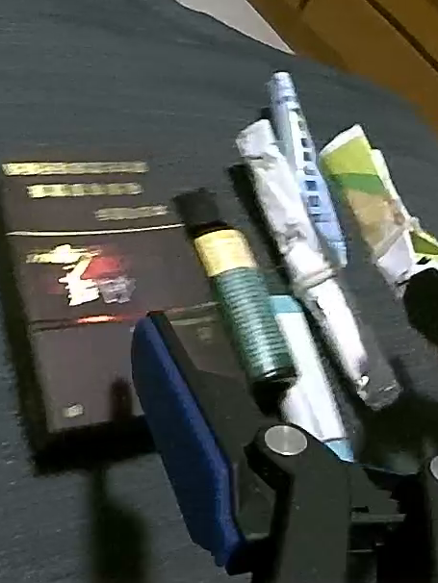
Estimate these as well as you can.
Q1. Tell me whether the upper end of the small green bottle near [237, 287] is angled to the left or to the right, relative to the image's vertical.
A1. to the left

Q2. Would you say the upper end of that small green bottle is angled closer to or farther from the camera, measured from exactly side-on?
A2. farther from the camera

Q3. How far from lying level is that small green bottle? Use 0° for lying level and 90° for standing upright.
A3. 0 degrees

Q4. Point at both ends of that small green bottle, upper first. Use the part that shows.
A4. [190, 188] and [281, 387]

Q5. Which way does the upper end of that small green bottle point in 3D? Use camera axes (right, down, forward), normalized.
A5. (-0.39, -0.84, 0.38)

